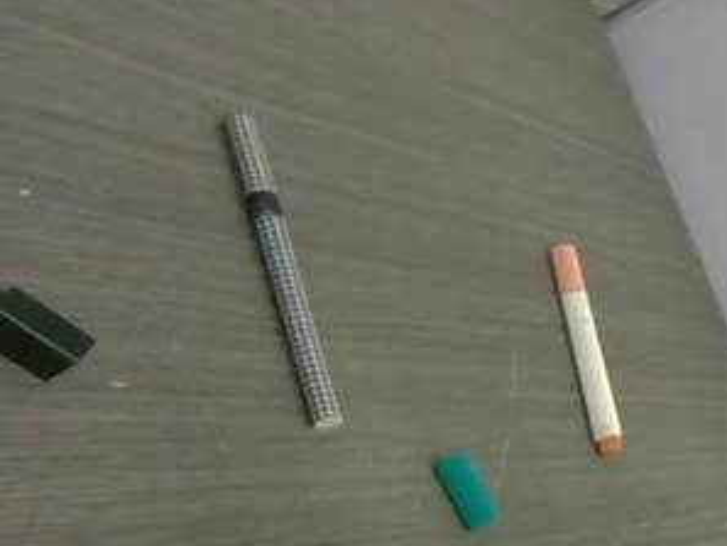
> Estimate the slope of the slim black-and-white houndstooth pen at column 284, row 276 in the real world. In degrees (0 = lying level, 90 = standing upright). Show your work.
Ends: lower column 329, row 428; upper column 235, row 113
Axis, upper to lower (right, down, forward): x=0.21, y=0.87, z=-0.44
Up: x=0.66, y=-0.47, z=-0.59
Result: 1°
